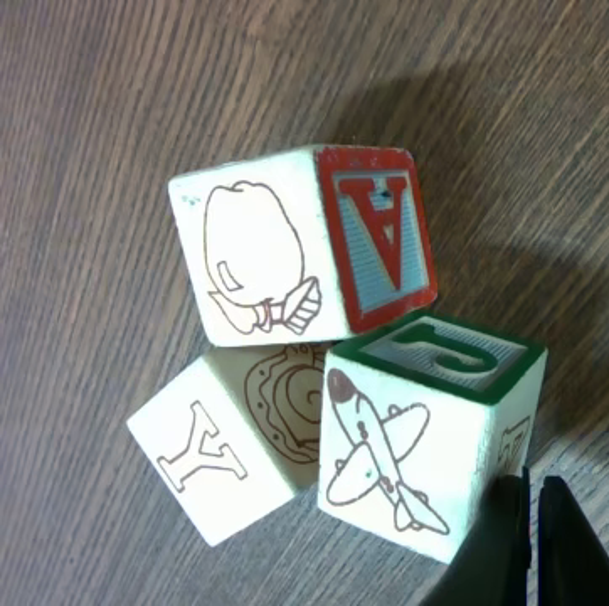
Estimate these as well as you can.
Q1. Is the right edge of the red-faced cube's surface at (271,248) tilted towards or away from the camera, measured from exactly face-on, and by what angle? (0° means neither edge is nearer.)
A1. towards by 43°

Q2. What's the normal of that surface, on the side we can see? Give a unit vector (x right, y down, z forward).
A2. (-0.64, 0.22, -0.74)

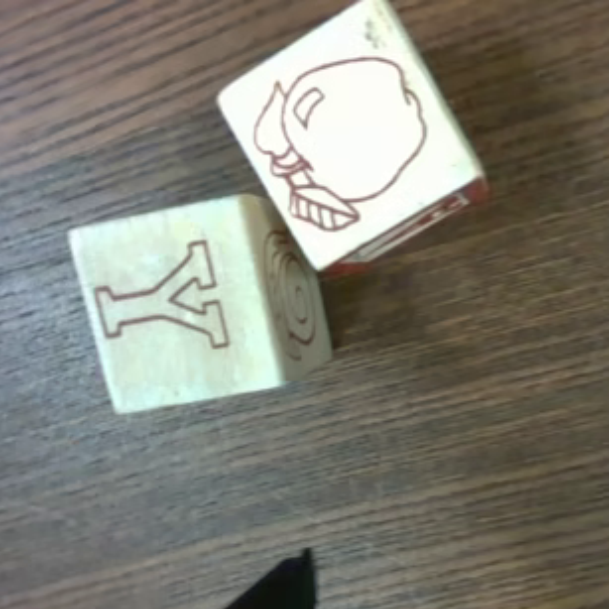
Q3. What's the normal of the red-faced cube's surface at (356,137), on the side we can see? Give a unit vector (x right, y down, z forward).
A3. (-0.29, 0.08, -0.95)

